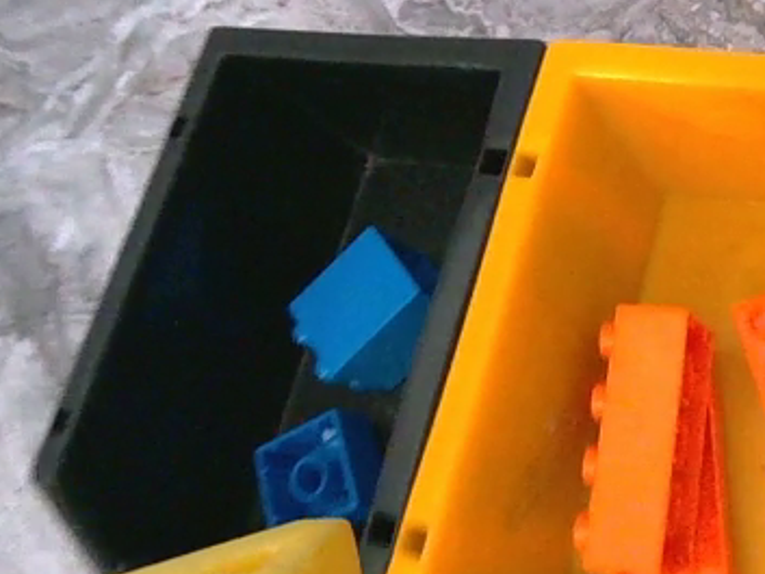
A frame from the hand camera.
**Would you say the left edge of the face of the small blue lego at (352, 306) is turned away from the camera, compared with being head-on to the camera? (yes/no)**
Yes

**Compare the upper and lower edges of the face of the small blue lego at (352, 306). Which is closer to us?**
The lower edge

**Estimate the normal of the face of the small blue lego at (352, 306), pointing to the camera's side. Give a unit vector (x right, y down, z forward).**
[-0.56, -0.25, -0.79]

